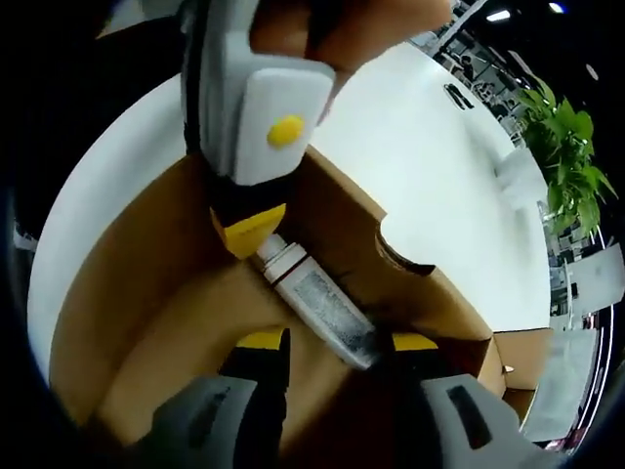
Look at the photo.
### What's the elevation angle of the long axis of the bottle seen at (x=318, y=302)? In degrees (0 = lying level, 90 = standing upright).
1°

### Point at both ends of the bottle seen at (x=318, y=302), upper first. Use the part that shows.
(x=266, y=239) and (x=374, y=362)

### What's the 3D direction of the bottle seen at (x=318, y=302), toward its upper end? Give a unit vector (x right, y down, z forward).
(-0.63, -0.77, 0.10)

